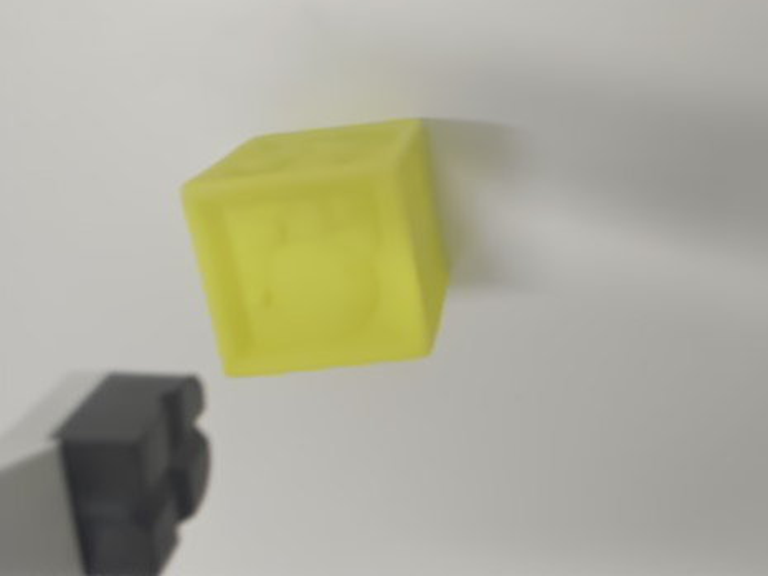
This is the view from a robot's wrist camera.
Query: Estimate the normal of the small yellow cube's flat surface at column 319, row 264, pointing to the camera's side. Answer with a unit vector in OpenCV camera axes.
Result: (-0.17, 0.33, -0.93)
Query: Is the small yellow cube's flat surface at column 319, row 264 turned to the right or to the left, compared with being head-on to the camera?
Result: To the left
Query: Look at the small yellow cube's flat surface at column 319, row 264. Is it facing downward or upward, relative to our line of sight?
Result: Downward
